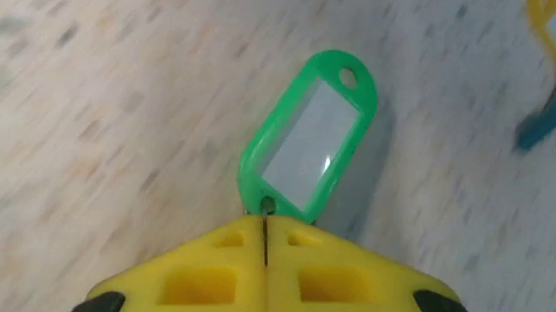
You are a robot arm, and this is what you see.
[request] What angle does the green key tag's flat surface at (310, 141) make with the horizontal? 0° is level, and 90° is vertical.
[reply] 3°
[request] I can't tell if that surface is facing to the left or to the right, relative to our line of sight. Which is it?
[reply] To the right
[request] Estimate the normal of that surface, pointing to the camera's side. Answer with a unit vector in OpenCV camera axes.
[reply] [0.41, -0.02, -0.91]
